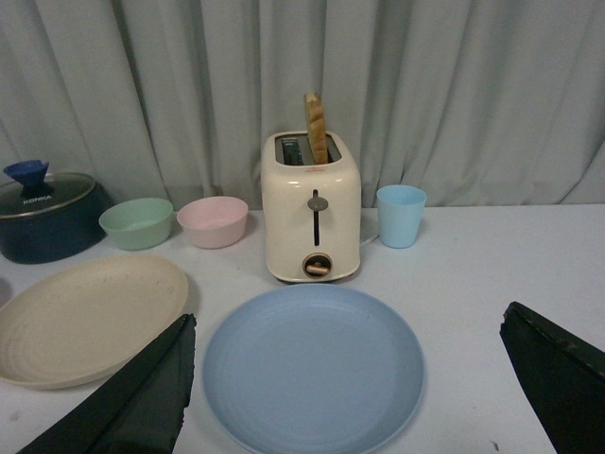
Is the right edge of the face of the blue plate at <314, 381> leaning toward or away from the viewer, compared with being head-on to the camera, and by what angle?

0°

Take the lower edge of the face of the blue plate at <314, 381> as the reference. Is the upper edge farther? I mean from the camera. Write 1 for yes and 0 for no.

1

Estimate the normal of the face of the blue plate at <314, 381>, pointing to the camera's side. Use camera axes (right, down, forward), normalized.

[-0.01, -0.86, -0.50]

